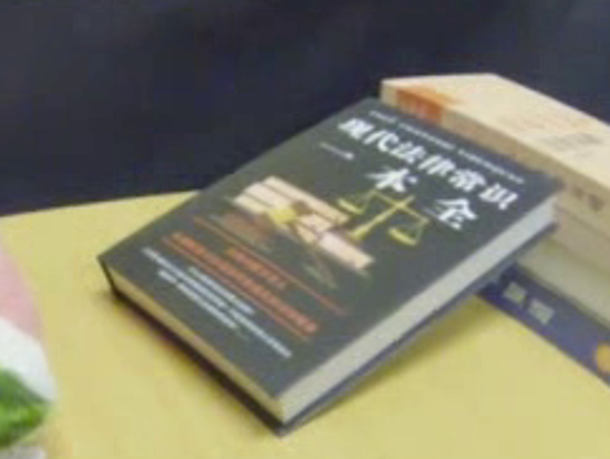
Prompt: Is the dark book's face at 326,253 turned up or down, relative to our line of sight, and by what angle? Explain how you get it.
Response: Normal (right, down, forward): [-0.10, -0.72, -0.68]
Result: 45 degrees up

